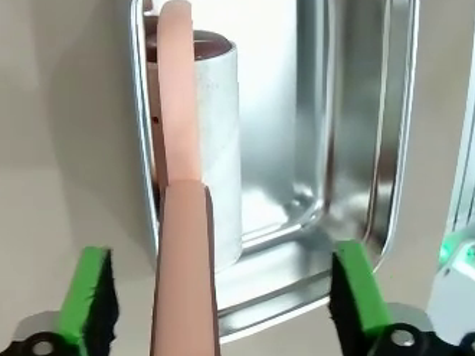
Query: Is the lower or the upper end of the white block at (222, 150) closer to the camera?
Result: upper
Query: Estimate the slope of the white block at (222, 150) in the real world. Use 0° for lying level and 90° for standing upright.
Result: 0°
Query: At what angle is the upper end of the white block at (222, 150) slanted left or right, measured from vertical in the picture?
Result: 5° left
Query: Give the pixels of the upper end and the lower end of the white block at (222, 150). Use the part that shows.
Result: (211, 29) and (232, 270)
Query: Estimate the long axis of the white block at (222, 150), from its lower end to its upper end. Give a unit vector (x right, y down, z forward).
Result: (-0.06, -0.87, -0.50)
